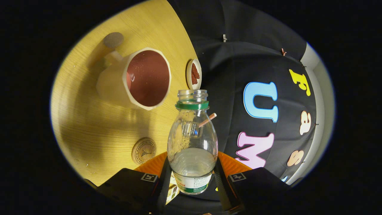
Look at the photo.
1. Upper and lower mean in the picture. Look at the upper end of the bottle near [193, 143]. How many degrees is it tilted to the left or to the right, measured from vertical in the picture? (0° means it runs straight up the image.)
1 degree to the right.
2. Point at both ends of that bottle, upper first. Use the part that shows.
[194, 89] and [192, 194]
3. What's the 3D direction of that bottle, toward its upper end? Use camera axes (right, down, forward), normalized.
(0.02, -1.00, 0.04)
